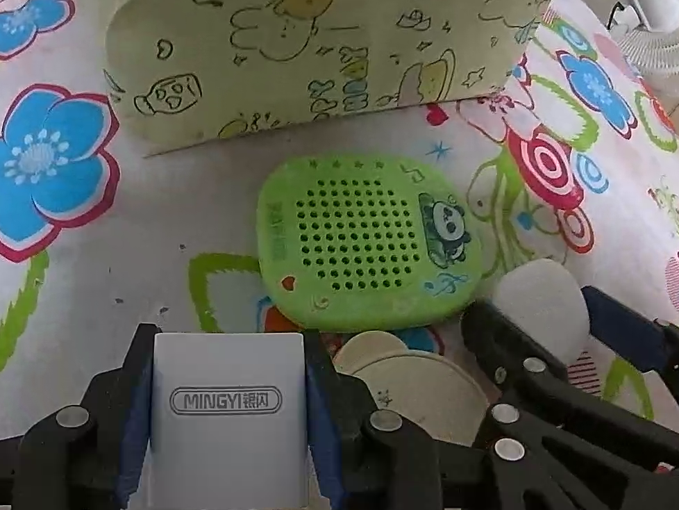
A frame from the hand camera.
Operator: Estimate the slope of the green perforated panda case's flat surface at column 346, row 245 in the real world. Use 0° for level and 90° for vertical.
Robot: 1°
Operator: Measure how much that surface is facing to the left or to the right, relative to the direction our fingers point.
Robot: left by 2°
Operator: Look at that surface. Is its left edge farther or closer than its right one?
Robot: closer
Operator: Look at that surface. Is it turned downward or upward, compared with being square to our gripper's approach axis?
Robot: up
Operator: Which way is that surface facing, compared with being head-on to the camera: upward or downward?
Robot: up
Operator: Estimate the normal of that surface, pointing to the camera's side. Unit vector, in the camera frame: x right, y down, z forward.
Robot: [0.23, -0.40, -0.89]
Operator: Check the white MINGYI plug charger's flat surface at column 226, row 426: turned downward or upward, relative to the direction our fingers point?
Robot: up
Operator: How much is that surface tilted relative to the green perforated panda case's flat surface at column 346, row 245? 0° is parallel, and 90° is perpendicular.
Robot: 3°
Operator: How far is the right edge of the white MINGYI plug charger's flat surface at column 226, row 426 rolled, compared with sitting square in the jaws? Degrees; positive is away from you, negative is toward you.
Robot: -1
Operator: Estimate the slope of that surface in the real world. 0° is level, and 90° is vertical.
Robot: 4°
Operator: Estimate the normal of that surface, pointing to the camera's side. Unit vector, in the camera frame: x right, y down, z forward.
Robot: [0.23, -0.44, -0.87]
